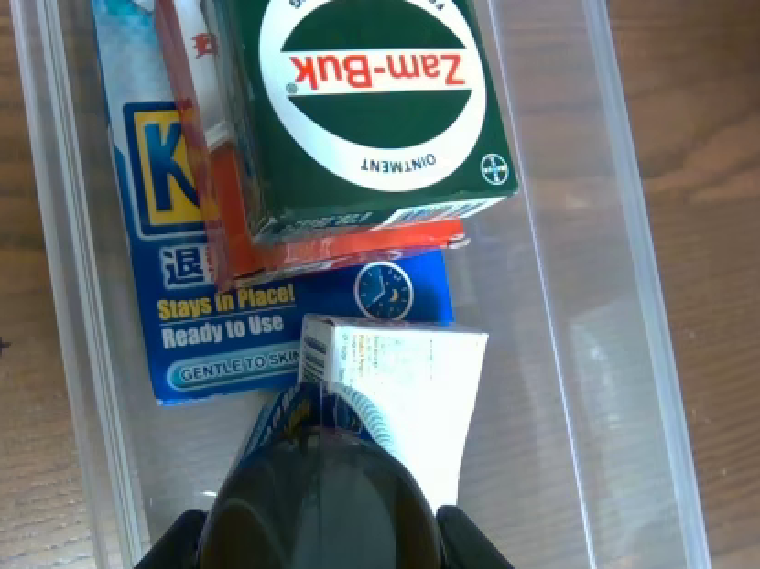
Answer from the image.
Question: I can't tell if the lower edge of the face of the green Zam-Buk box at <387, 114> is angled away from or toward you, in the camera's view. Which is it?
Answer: Toward me.

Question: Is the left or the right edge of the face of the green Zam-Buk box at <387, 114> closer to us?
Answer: The left edge.

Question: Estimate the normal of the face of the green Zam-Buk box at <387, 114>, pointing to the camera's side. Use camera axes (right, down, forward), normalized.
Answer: x=0.40, y=-0.12, z=-0.91

